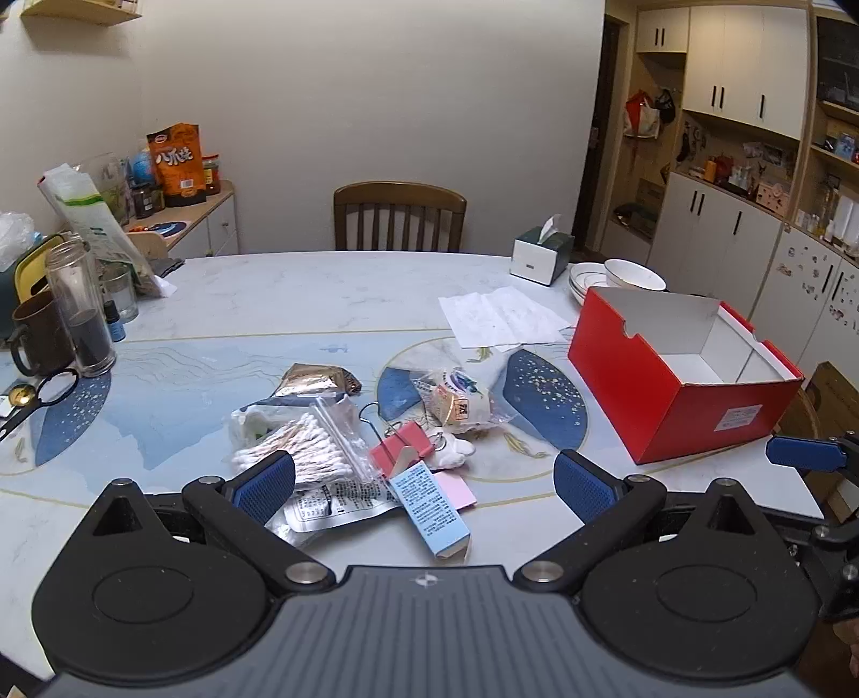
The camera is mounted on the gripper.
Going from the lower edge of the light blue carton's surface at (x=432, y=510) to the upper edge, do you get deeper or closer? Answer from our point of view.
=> deeper
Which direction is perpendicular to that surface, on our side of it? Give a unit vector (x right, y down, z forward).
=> x=-0.16, y=-0.58, z=-0.80
